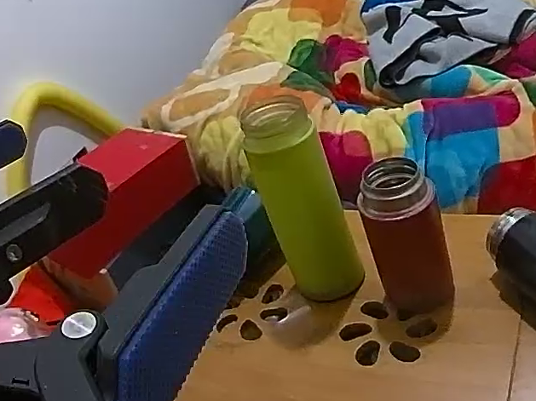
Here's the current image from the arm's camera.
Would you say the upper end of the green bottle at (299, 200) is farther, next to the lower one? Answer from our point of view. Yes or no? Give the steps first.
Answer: Ends: upper (268, 99); lower (335, 299)
Axis, lower to upper (right, down, forward): (-0.29, -0.83, -0.49)
Result: no
